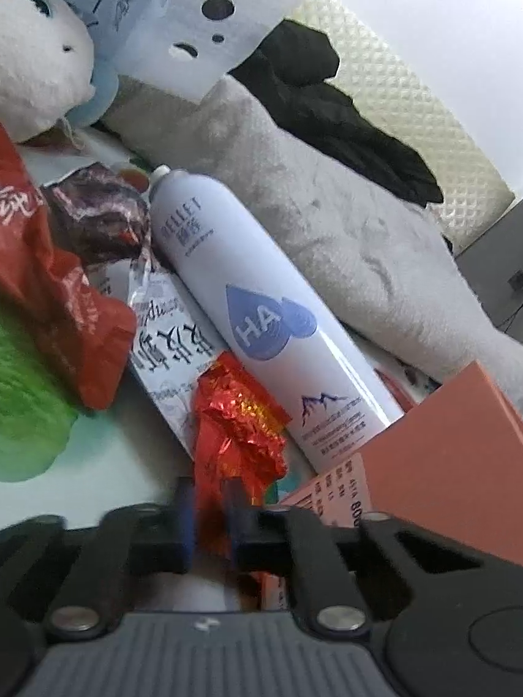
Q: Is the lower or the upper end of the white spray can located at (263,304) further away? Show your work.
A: Ends: lower (361,447); upper (158,168)
Axis, upper to lower (right, down, forward): [0.56, 0.80, -0.21]
Result: the upper end
